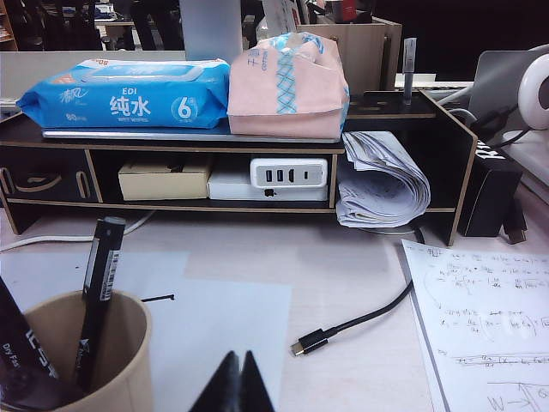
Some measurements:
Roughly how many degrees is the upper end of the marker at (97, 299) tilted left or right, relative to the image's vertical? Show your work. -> Ends: upper (111, 216); lower (81, 391)
Result: Right by 10°
